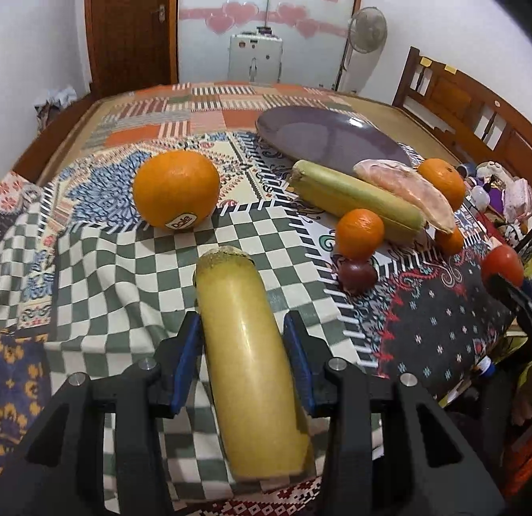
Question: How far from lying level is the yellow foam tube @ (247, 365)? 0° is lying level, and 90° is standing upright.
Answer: 4 degrees

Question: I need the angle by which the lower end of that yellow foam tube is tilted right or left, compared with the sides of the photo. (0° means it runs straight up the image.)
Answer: 15 degrees right

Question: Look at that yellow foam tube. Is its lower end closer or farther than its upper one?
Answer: Closer

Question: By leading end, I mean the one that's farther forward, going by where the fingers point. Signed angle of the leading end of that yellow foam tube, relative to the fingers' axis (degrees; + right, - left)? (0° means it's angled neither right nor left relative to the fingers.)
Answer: -16

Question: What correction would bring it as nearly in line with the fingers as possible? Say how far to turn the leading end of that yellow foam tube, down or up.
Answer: Turn it 33 degrees down

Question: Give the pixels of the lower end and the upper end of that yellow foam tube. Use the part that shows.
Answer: (279, 478) and (219, 247)

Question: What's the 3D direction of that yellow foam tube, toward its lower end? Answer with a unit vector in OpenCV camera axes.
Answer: (0.28, 0.74, -0.61)

